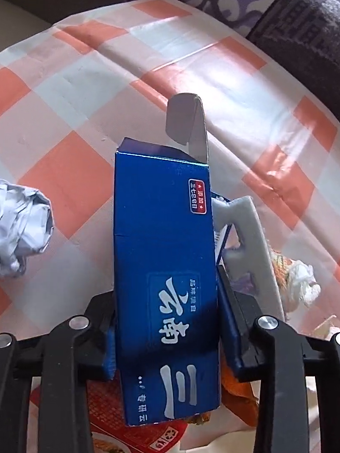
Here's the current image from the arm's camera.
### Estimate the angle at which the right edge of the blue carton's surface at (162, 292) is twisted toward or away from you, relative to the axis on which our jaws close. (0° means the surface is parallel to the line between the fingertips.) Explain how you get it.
Normal (right, down, forward): x=0.36, y=-0.17, z=-0.92
Line between the fingertips: x=1.00, y=0.01, z=0.00
Result: 21° away

